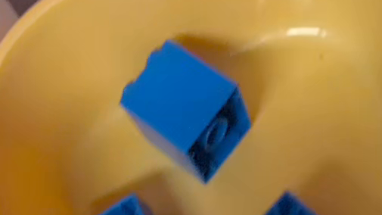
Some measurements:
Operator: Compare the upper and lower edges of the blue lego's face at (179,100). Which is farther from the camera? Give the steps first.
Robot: Normal (right, down, forward): x=-0.26, y=-0.47, z=-0.84
Result: upper
